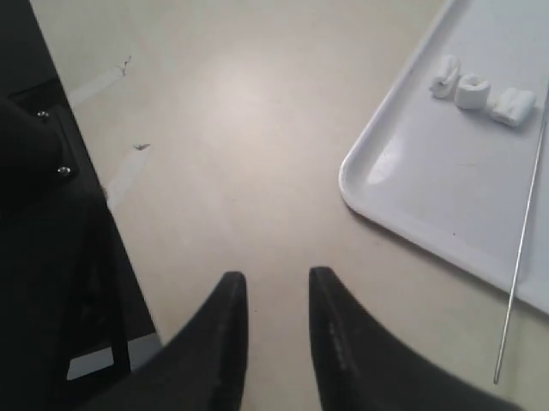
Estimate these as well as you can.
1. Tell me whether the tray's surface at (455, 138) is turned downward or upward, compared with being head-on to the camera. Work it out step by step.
Normal (right, down, forward): [-0.25, -0.34, -0.91]
Result: upward
